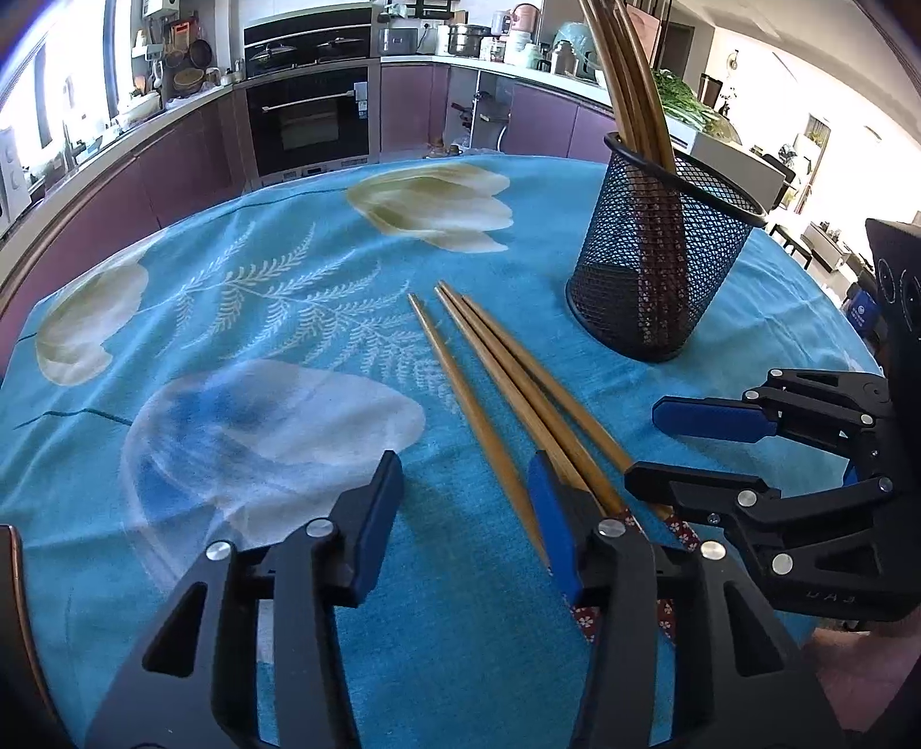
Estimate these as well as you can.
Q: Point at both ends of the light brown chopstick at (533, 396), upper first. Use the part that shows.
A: (440, 280) and (622, 513)
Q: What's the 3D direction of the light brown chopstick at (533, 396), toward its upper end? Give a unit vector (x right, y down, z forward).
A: (-0.48, -0.71, 0.52)
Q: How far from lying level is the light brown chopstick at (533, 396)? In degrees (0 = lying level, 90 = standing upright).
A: 2°
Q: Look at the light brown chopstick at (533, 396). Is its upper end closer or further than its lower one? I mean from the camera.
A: further
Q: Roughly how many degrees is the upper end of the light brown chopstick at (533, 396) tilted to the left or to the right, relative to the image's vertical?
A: to the left by 38°
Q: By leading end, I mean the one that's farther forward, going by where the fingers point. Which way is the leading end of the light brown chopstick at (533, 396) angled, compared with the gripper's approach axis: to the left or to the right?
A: to the left
